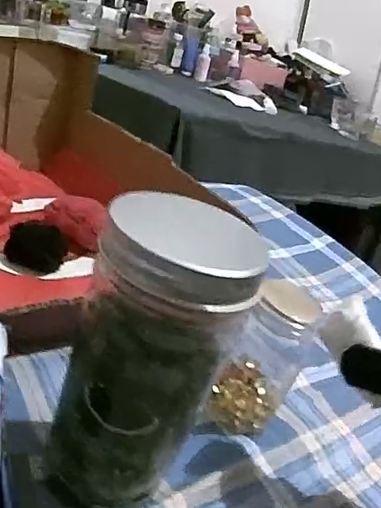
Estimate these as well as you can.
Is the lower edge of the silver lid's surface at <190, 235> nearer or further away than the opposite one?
Nearer
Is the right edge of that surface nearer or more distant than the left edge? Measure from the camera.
More distant
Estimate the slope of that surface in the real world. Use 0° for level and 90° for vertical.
2 deg
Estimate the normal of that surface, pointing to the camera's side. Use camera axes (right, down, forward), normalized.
[0.29, -0.85, -0.44]
